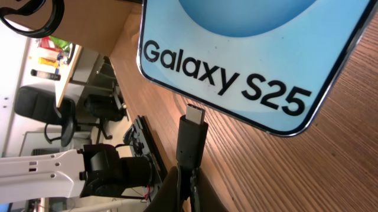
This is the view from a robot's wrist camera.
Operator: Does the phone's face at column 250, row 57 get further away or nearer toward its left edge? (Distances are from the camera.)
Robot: further away
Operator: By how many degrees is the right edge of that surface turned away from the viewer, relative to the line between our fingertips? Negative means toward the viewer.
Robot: -30
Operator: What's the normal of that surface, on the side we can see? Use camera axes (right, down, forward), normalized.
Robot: (-0.50, 0.24, -0.83)
